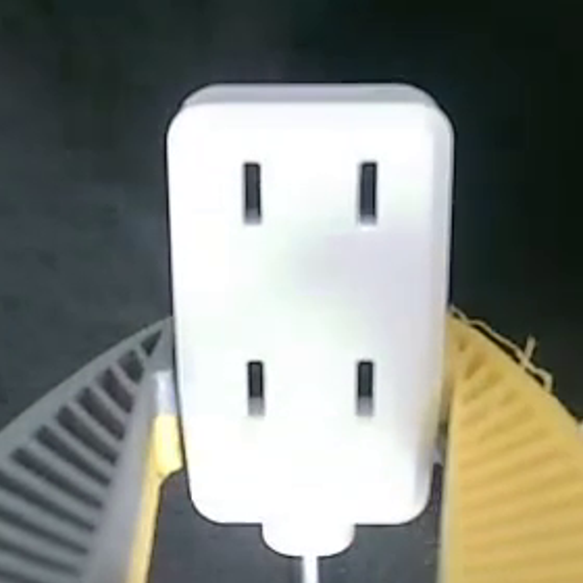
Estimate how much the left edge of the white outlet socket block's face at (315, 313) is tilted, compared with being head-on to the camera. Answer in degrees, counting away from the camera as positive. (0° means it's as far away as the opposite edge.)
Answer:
1
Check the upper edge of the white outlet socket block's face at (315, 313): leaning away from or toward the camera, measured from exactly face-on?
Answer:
Toward.
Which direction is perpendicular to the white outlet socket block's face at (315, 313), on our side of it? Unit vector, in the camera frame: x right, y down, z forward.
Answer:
x=-0.04, y=0.38, z=-0.92
